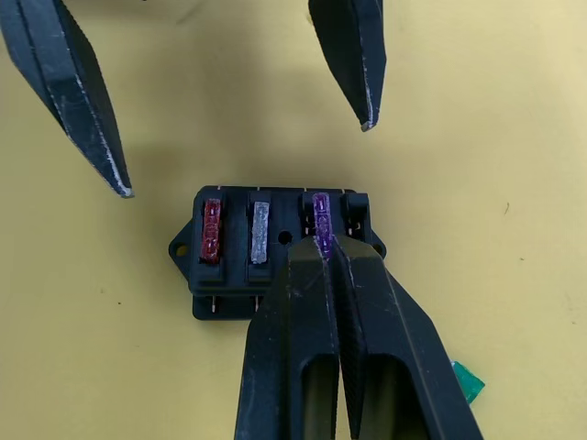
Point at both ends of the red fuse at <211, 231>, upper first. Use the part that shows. <213, 199> and <209, 263>
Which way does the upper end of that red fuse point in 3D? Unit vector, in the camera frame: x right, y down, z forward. (-0.02, -0.93, 0.36)
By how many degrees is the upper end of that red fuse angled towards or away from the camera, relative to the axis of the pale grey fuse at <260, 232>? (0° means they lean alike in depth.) 5° away
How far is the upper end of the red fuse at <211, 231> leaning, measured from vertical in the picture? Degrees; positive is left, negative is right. -4
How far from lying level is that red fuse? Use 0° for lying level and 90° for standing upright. 5°
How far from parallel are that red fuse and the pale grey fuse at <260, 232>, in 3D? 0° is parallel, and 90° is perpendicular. 5°
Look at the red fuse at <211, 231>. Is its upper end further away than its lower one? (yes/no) yes
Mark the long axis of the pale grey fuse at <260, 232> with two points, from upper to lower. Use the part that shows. <261, 202> and <258, 263>
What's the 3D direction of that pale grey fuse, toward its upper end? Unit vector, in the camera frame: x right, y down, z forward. (0.03, -0.96, 0.29)
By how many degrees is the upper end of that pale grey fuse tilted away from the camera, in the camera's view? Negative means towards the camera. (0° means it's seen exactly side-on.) 15
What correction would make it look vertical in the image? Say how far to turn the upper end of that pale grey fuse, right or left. turn it 3° left
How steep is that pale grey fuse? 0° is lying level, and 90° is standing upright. 1°
